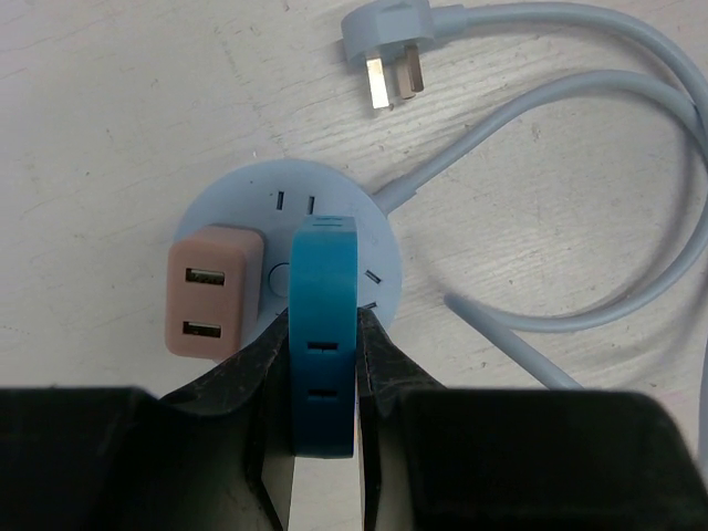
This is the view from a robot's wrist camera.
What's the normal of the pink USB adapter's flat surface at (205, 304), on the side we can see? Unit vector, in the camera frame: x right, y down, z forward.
[0.06, 0.19, -0.98]
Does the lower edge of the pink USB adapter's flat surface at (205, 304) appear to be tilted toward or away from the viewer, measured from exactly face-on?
Away
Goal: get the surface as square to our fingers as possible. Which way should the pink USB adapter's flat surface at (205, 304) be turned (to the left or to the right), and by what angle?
Turn it 4° left
